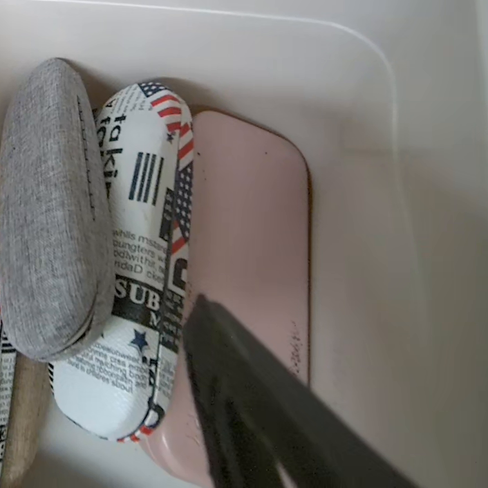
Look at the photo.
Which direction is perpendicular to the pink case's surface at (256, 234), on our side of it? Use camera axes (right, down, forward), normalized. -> [0.55, -0.13, -0.82]
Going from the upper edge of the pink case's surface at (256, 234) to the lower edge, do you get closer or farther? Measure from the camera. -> closer
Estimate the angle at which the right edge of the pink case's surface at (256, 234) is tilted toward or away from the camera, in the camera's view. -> 35 degrees away from the camera
